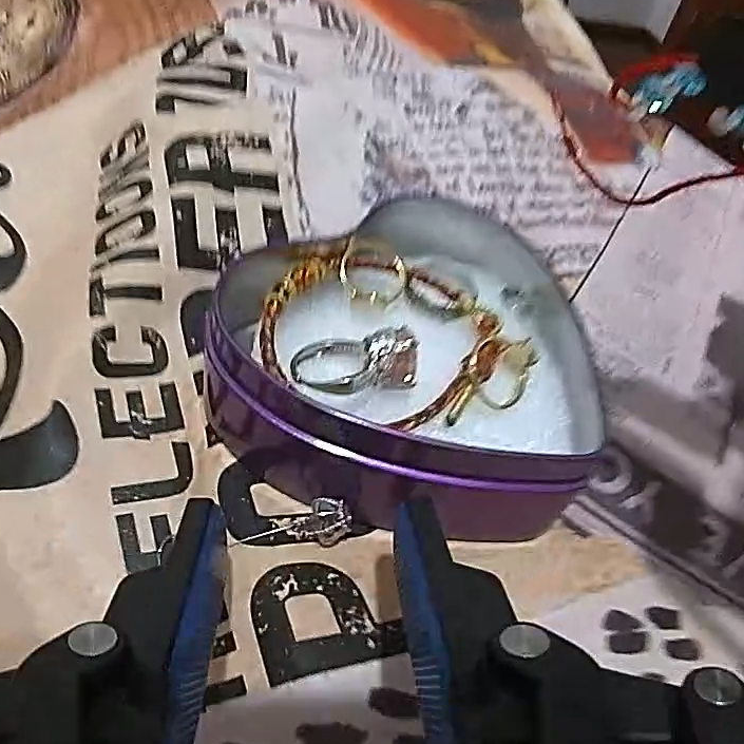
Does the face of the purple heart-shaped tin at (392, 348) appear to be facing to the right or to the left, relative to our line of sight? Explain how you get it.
Normal (right, down, forward): [0.25, -0.58, -0.78]
Result: Right

